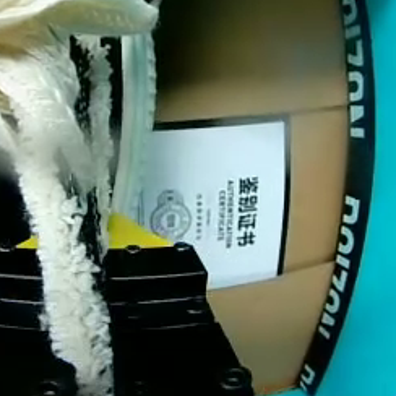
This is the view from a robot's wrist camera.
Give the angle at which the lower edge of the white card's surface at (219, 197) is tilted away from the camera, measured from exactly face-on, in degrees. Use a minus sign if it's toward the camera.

16

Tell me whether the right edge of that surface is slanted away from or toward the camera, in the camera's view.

away

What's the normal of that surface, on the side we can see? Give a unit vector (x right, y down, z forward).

[0.17, 0.27, -0.95]

